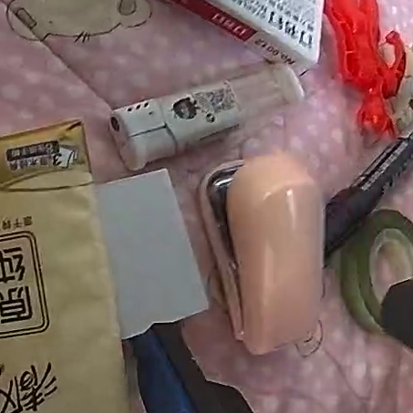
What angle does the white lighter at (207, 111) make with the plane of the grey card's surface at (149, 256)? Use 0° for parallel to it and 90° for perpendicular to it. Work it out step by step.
Ends: right (297, 76); left (117, 147)
Axis, left to right (right, down, forward): [0.71, -0.35, 0.61]
Other normal: [0.55, -0.24, -0.80]
Result: 1°
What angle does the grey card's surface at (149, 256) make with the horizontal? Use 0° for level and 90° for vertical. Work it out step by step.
Normal (right, down, forward): [0.55, -0.24, -0.80]
Up: [0.51, -0.23, -0.83]
Result: 3°
